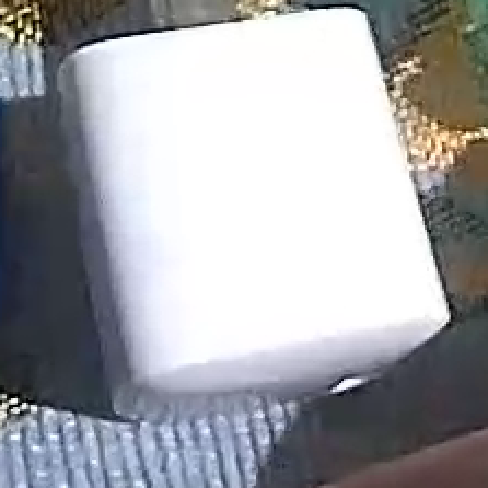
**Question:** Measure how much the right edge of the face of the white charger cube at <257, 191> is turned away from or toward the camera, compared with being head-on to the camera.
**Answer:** Away from the camera by 9°.

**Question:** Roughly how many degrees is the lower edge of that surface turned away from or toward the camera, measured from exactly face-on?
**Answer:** Toward the camera by 13°.

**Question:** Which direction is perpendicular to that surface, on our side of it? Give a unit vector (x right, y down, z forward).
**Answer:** x=0.14, y=-0.18, z=-0.97

